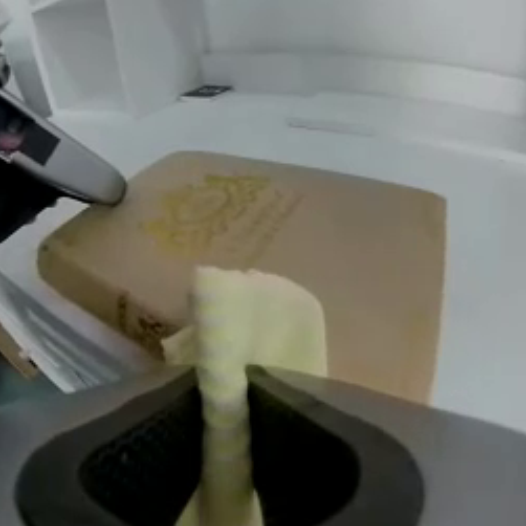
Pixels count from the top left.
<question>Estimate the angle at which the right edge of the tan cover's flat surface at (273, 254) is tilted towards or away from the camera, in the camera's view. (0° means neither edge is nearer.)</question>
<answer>2 deg towards the camera</answer>
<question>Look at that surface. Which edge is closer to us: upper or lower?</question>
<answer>the lower edge</answer>
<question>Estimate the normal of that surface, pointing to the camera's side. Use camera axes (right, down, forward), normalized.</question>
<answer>(-0.04, -0.71, -0.71)</answer>
